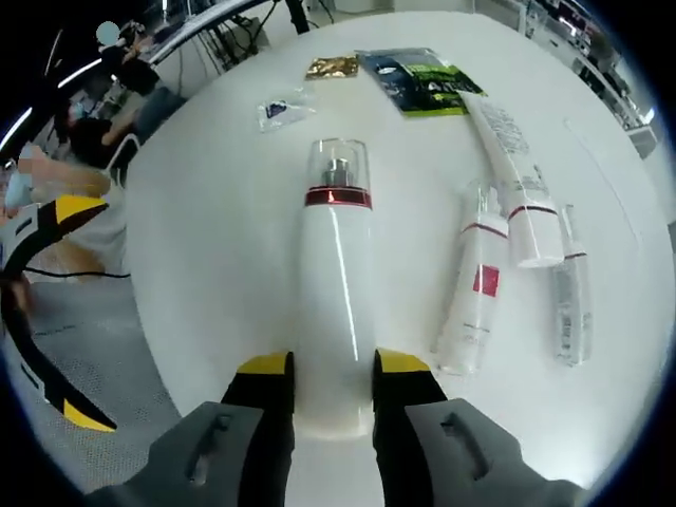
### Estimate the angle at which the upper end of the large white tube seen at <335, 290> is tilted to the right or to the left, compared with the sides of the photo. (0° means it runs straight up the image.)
1 degree right

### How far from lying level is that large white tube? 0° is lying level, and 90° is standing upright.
1 degree

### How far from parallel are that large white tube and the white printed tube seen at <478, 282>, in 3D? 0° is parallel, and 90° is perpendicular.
17 degrees

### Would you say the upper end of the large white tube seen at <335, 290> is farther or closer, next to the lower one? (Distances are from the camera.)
Farther

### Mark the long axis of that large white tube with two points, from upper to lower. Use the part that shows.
<338, 139> and <332, 438>

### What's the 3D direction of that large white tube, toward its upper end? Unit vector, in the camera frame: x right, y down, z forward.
[0.02, -0.96, 0.27]

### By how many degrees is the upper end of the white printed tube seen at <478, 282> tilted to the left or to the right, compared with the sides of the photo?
10 degrees right

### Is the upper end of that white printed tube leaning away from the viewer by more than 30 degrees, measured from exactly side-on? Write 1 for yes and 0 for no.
0

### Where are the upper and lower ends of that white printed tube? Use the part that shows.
<486, 187> and <454, 374>

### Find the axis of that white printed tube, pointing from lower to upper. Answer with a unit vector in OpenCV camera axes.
[0.30, -0.93, 0.22]

